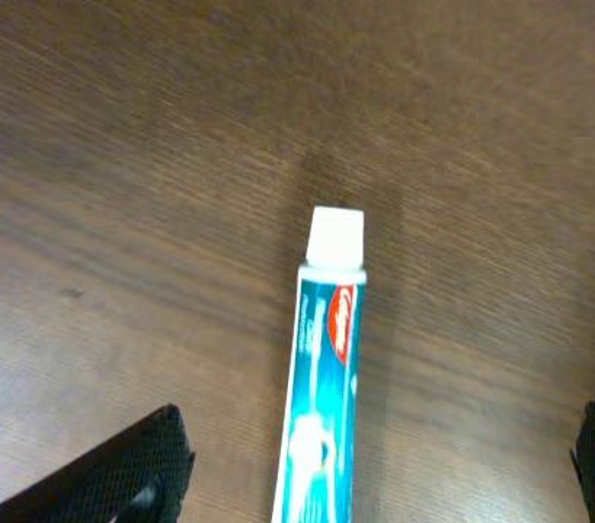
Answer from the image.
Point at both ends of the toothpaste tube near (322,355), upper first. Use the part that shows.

(332,207) and (312,522)

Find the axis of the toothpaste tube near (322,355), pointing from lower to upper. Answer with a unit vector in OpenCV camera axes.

x=0.06, y=-1.00, z=-0.07

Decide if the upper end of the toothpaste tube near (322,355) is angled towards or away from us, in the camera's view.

towards

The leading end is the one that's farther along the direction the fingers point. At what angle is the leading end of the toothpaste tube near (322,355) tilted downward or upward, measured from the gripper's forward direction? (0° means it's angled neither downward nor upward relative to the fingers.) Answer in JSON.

{"direction": "up", "degrees": 67}

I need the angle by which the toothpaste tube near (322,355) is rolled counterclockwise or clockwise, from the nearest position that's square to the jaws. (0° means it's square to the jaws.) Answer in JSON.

{"direction": "CW", "degrees": 4}

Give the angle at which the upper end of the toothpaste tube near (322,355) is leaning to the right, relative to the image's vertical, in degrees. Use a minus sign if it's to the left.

4

